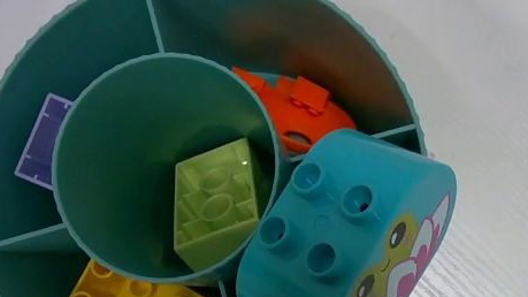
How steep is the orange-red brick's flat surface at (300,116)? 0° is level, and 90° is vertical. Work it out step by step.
Normal (right, down, forward): x=0.10, y=-0.61, z=-0.78
Up: x=-0.18, y=-0.31, z=-0.93
Result: 26 deg.
